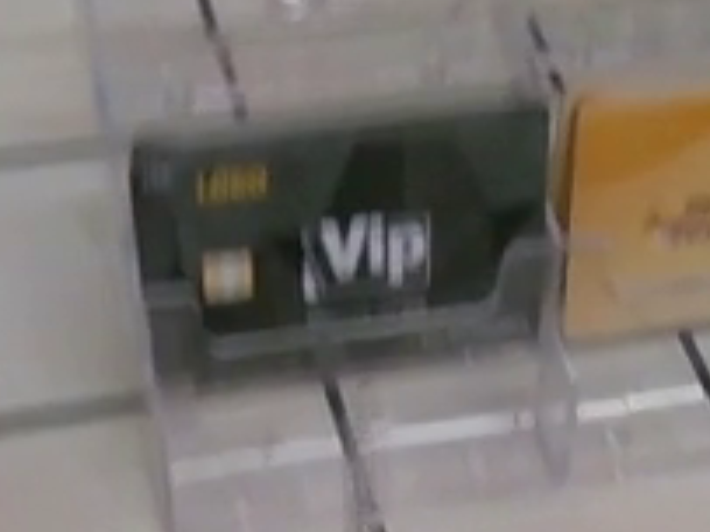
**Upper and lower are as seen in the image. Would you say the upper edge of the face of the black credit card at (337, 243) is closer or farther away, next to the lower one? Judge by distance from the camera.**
Closer

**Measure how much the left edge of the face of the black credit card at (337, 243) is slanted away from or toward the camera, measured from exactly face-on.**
Toward by 14°

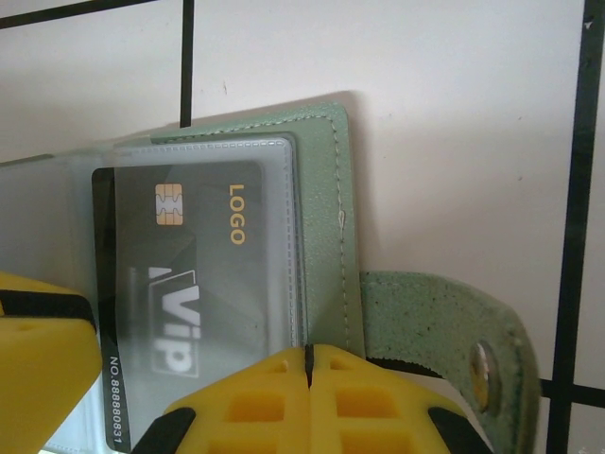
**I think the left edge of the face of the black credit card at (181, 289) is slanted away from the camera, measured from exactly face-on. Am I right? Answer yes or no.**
Yes

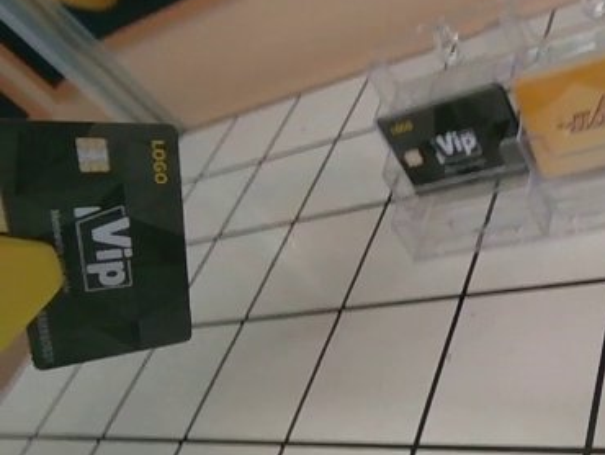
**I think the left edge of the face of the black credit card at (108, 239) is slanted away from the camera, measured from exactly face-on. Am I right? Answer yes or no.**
No

